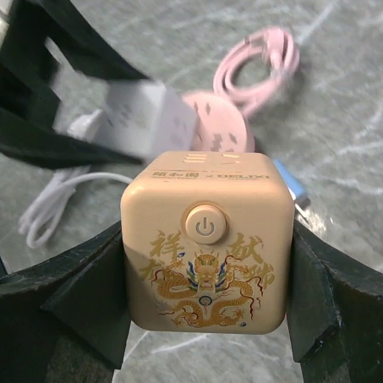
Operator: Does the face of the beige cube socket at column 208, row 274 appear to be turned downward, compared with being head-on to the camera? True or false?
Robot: true
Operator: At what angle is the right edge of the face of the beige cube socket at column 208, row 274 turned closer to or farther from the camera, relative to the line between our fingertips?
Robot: 0 degrees
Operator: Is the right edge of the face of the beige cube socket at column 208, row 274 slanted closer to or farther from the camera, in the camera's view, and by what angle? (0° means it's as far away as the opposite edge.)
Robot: 3 degrees closer
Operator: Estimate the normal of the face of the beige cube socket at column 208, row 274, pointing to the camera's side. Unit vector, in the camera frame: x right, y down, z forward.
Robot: x=-0.10, y=0.26, z=-0.96
